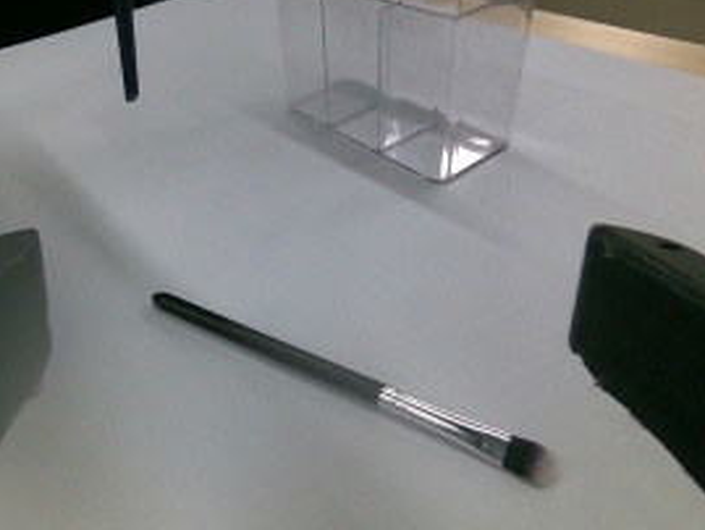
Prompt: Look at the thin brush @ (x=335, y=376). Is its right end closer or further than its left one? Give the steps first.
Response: Ends: right (x=548, y=473); left (x=153, y=294)
Axis, left to right (right, down, forward): (0.90, 0.31, -0.31)
Result: closer

